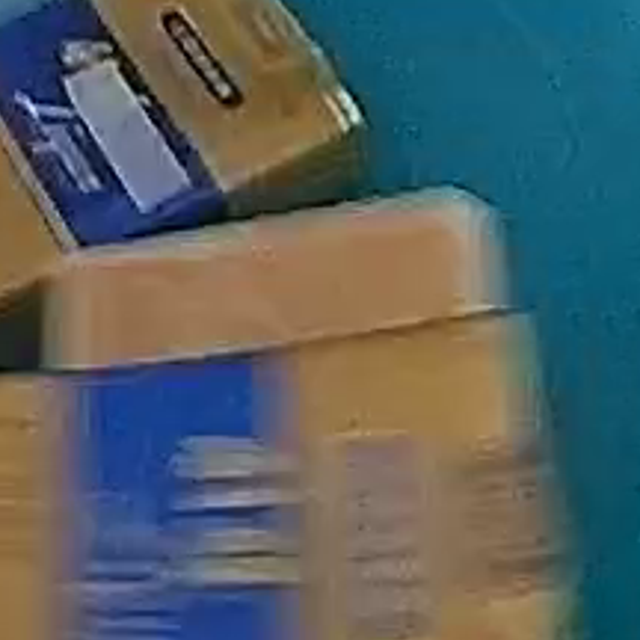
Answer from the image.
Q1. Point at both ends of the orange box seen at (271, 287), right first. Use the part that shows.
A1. (502, 244) and (38, 320)

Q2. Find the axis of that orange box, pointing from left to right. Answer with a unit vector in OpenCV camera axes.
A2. x=0.99, y=-0.16, z=0.01

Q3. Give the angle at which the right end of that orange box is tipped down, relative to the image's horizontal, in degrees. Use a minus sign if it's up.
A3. -9

